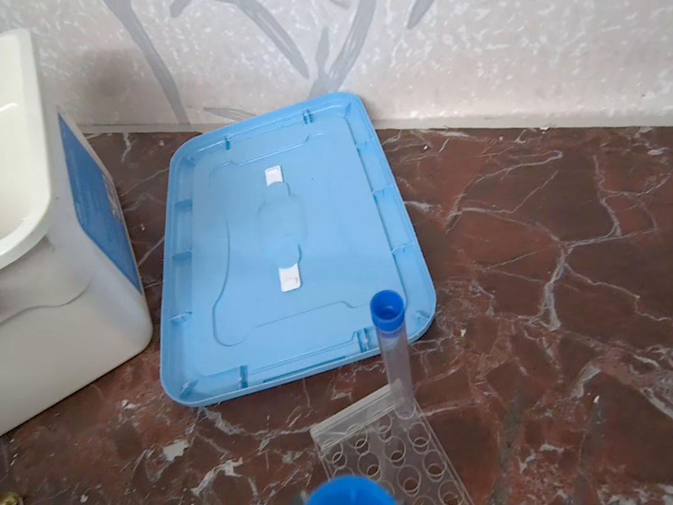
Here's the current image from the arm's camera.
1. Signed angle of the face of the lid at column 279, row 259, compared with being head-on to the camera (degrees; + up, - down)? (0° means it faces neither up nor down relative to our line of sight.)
37
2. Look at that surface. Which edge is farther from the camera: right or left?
The left edge
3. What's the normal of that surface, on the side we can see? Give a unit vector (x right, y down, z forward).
[-0.20, -0.59, -0.78]
